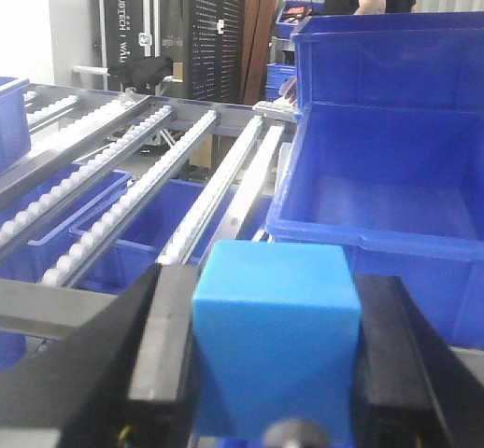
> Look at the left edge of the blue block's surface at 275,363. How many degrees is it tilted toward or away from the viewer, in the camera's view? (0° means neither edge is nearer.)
0 deg.
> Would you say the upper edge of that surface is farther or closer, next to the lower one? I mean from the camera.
Closer.
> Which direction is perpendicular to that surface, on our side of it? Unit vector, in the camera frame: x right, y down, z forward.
x=-0.06, y=0.47, z=-0.88
